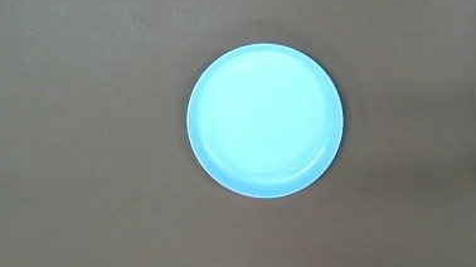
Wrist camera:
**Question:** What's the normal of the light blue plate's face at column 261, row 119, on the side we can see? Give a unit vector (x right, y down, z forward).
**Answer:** x=-0.12, y=0.17, z=-0.98

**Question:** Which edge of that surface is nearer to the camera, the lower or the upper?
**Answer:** upper

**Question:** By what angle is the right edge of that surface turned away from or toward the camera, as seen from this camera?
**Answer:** 4° toward

